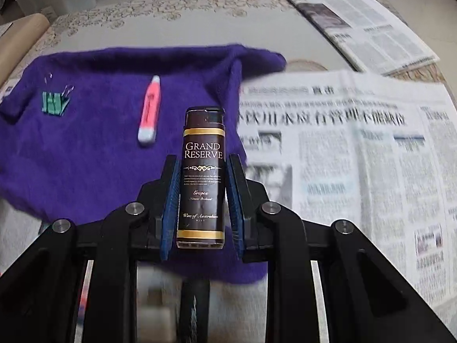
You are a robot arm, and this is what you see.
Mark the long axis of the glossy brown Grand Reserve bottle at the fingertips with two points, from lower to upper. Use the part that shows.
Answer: [197, 249] and [204, 106]
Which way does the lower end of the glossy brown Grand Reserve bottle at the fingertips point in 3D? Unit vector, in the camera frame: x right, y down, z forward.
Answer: x=0.00, y=0.96, z=-0.28
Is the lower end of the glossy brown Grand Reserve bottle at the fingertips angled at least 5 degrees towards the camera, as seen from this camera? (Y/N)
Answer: Y
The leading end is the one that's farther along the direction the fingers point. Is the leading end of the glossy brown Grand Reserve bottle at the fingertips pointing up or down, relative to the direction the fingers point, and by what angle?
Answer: 43 degrees up
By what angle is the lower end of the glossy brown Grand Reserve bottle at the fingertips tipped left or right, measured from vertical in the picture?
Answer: 3 degrees left
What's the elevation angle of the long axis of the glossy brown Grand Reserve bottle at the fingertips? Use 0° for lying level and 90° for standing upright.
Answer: 8 degrees
